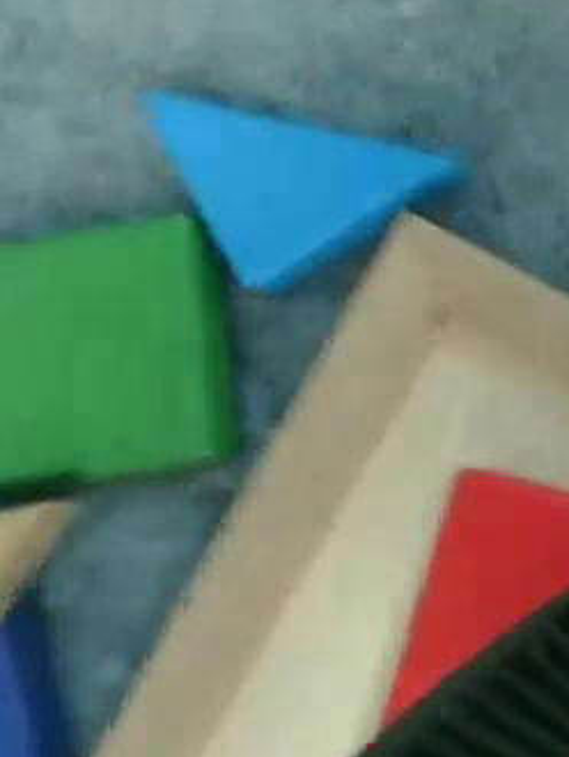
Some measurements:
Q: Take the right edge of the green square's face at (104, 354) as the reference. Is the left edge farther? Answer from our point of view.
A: yep
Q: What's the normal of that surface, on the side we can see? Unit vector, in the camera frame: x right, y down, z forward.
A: (-0.42, -0.07, -0.90)
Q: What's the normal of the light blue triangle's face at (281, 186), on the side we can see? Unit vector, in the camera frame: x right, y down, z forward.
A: (-0.43, -0.11, -0.90)
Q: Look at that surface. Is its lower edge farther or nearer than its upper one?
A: nearer
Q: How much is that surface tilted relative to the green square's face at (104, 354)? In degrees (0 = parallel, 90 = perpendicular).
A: 2 degrees
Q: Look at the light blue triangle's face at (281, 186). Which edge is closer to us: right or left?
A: the right edge
